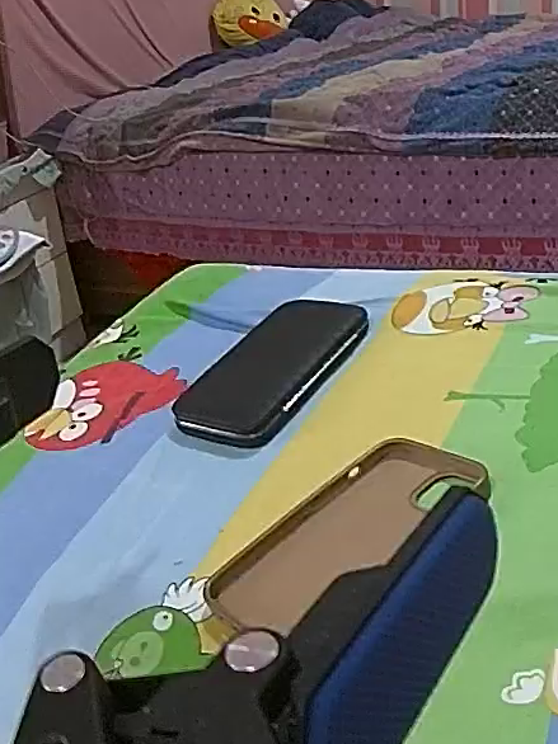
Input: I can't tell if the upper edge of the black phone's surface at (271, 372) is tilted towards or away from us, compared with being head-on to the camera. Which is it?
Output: Away from us
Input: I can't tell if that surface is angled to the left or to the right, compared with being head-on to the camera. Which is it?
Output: To the left
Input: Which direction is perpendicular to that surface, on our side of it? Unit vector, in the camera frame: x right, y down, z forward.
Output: x=-0.24, y=-0.84, z=-0.49
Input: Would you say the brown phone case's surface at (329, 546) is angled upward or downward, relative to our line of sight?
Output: Upward
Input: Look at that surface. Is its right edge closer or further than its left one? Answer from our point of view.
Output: Closer
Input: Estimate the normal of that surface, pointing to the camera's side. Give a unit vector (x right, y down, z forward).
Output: x=-0.24, y=-0.87, z=-0.43
